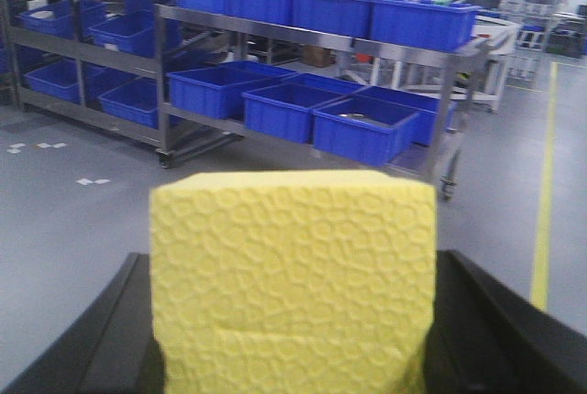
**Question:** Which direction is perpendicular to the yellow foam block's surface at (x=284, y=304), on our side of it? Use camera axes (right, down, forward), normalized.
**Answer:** (0.06, 0.22, -0.97)

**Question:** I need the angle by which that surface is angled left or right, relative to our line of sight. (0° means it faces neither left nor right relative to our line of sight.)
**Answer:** 2 deg right

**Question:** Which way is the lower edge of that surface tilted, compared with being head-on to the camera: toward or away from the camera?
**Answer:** Away

